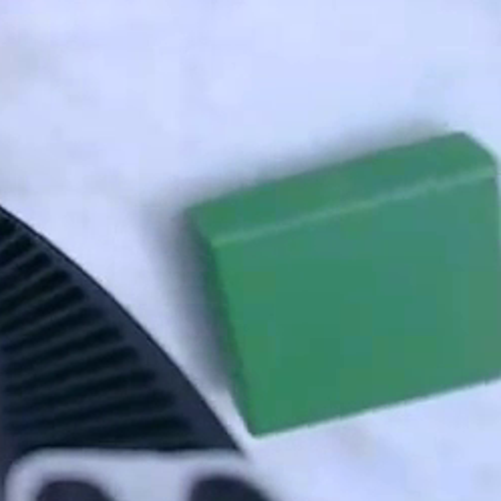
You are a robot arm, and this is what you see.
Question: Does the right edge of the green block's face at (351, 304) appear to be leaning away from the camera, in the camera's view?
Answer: Yes.

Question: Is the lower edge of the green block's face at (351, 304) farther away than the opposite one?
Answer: Yes.

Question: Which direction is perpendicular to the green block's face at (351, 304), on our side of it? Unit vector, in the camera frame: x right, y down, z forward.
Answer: x=0.25, y=0.63, z=-0.74

